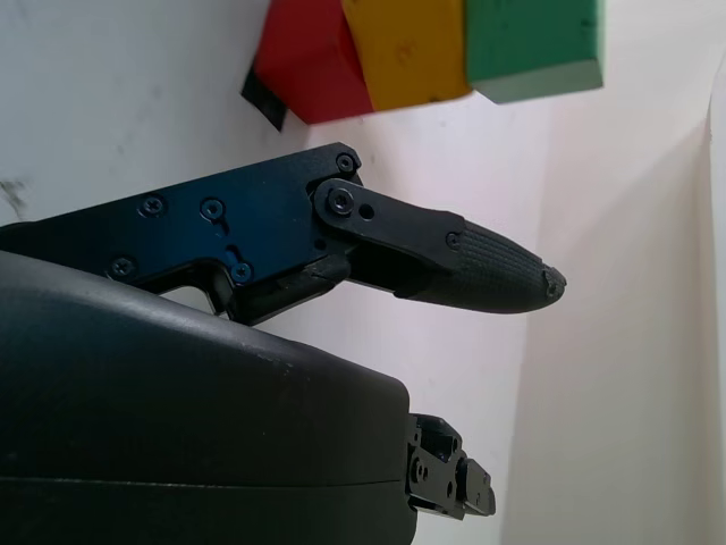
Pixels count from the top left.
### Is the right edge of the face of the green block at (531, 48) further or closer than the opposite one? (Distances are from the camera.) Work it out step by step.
Normal (right, down, forward): x=-0.47, y=0.49, z=-0.73
Result: closer

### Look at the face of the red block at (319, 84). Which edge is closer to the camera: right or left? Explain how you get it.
Normal (right, down, forward): x=-0.19, y=0.95, z=-0.25
Result: the right edge

